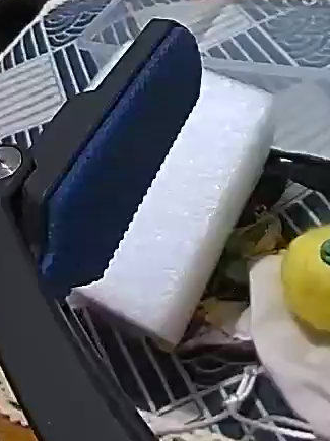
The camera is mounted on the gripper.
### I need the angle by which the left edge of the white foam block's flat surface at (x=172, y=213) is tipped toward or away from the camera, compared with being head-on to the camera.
away from the camera by 13 degrees

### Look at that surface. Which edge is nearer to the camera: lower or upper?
the lower edge

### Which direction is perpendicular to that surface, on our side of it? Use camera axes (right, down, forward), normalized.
x=-0.22, y=-0.39, z=-0.90

